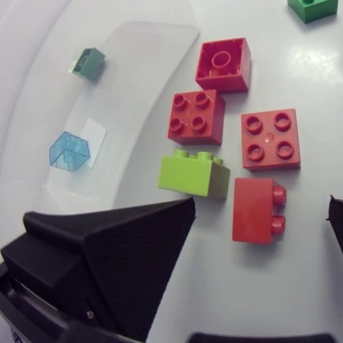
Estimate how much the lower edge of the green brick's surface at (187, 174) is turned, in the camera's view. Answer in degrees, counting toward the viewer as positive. 9
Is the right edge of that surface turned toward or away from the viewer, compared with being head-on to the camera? toward
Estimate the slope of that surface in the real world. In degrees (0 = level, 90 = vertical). 2°
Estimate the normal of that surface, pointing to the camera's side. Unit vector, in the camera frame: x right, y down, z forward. x=-0.51, y=-0.15, z=-0.85
